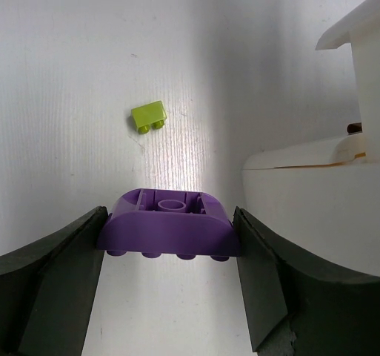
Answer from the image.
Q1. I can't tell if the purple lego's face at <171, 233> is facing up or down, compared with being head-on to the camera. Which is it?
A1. Down

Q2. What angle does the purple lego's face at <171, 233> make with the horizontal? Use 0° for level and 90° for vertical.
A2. 10°

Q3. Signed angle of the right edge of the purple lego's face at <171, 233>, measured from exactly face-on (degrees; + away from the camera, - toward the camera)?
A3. 4

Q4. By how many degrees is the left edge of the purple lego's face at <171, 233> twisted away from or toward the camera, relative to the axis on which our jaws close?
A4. Toward by 6°

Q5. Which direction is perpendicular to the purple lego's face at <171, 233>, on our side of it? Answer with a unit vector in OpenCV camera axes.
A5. x=0.12, y=0.15, z=-0.98

